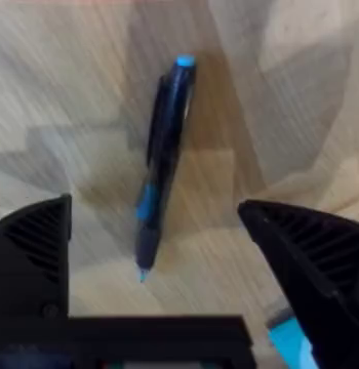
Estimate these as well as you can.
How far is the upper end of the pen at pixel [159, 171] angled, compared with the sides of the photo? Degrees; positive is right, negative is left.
10
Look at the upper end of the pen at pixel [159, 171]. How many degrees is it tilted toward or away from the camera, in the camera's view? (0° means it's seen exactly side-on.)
36 degrees toward the camera
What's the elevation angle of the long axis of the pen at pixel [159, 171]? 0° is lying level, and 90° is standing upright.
2 degrees
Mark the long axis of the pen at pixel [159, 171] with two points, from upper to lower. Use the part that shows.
[180, 54] and [140, 281]
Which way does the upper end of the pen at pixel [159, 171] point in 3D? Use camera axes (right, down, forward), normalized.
[0.17, -0.81, -0.56]
